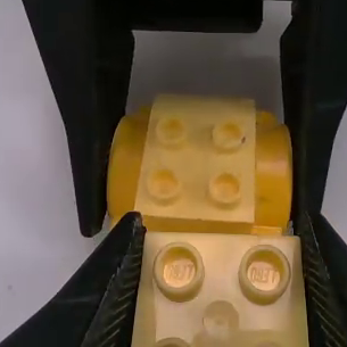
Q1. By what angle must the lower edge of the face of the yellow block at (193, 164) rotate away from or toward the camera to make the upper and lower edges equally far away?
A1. Turn it away from the camera by 28°

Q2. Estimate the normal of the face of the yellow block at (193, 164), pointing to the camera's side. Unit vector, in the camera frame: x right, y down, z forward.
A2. [-0.02, -0.45, -0.89]

